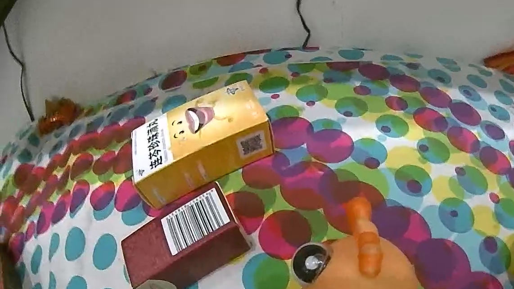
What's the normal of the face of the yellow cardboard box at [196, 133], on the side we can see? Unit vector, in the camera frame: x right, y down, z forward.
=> x=-0.15, y=-0.67, z=-0.72
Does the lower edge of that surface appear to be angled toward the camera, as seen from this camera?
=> yes
